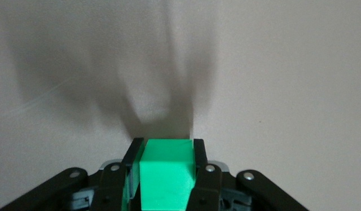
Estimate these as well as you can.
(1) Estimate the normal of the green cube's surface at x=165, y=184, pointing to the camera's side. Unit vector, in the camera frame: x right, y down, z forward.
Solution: [-0.05, 0.32, -0.95]
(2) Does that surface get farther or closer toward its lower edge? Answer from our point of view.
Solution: Farther
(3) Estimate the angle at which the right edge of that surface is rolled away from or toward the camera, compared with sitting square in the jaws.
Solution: 2 degrees toward the camera
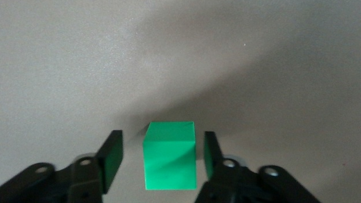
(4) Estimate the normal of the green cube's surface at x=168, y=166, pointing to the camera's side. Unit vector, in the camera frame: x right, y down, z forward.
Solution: [-0.04, 0.22, -0.97]
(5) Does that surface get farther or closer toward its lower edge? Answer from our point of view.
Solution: Farther
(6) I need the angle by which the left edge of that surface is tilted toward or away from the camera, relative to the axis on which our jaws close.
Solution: 3 degrees away from the camera
